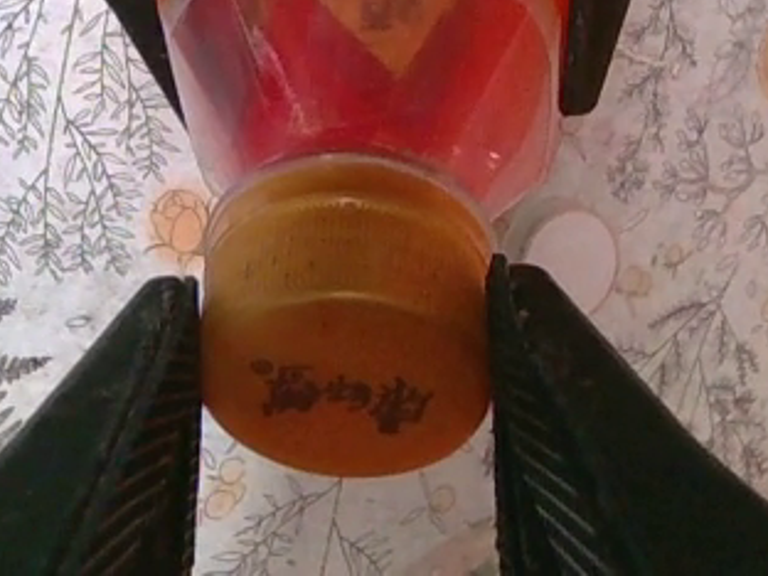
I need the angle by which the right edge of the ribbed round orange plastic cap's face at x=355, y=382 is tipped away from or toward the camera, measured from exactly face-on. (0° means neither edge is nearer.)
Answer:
away by 2°
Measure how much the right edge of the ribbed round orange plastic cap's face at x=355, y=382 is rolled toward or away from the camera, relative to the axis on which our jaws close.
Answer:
0°
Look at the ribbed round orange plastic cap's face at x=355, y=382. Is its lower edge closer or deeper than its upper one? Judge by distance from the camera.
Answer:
deeper
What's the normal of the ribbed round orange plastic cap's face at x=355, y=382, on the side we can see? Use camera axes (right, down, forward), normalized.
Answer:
x=0.06, y=0.65, z=-0.76
